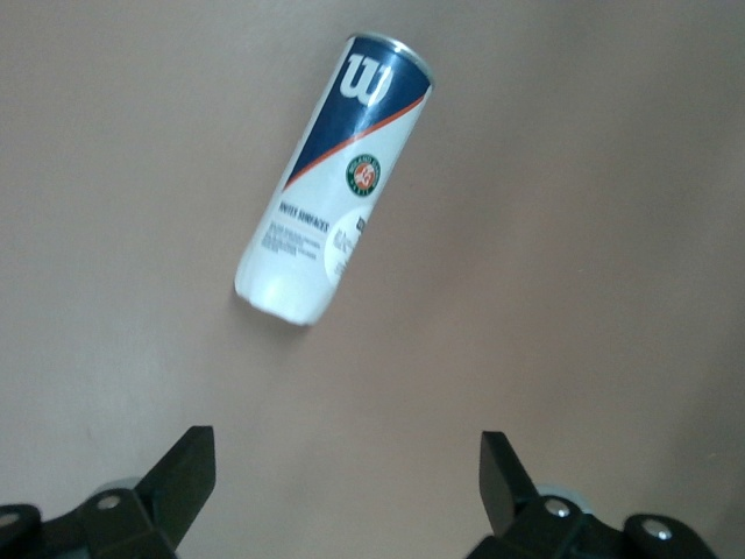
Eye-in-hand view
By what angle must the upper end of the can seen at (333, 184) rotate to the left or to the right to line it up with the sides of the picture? turn it to the left by 26 degrees
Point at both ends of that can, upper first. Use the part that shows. (401, 42) and (270, 314)
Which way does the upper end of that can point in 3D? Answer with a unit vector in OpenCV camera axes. x=0.44, y=-0.90, z=-0.02
